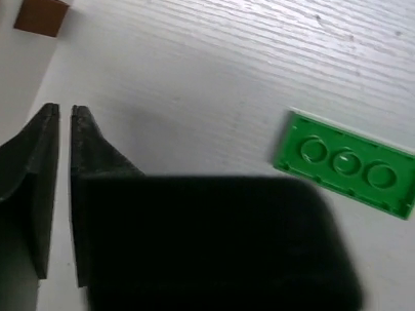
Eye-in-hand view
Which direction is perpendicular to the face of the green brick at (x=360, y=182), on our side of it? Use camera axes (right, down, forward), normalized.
(-0.07, 0.33, -0.94)
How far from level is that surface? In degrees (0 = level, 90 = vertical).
4 degrees
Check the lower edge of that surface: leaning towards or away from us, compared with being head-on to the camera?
away from us
